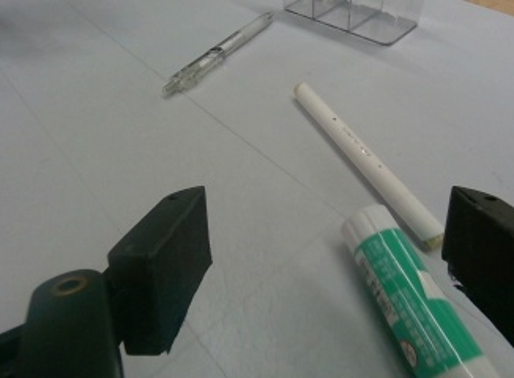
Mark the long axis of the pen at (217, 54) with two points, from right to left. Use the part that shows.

(272, 14) and (164, 94)

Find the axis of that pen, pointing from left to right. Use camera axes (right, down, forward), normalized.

(0.55, -0.68, 0.49)

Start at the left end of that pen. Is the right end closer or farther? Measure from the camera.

Farther

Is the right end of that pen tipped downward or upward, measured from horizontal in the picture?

Upward

